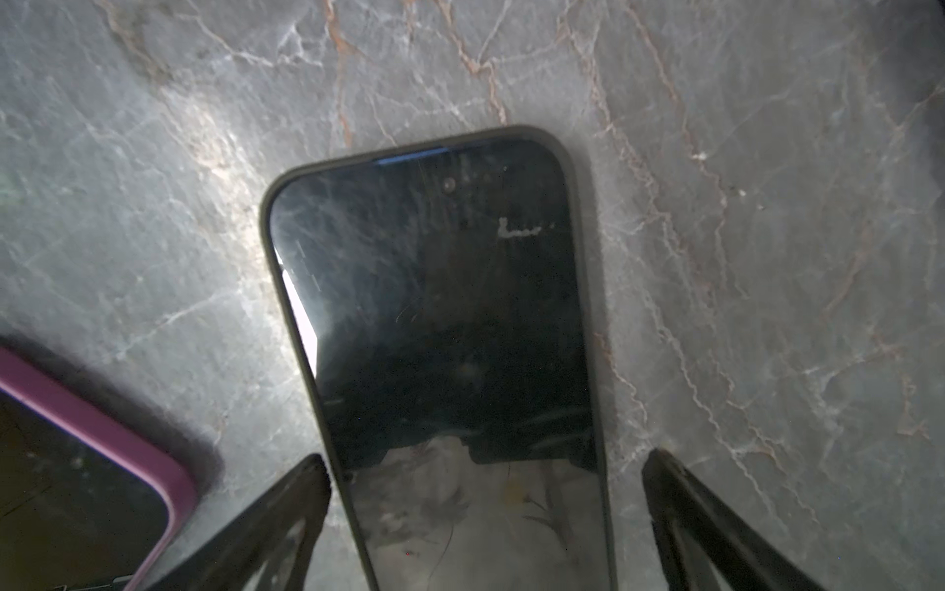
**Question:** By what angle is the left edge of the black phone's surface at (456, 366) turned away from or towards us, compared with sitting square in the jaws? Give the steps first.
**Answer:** Normal (right, down, forward): x=0.03, y=0.27, z=-0.96
Line between the fingertips: x=1.00, y=0.00, z=-0.03
Result: 3° towards

